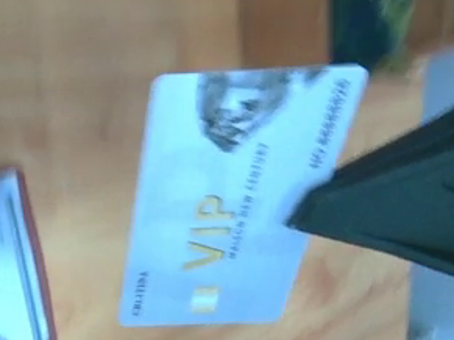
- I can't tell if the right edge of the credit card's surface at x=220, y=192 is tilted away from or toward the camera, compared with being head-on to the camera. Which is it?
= away
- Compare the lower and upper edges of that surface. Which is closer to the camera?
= upper
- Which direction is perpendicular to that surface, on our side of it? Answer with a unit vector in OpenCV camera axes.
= x=0.34, y=0.41, z=-0.85
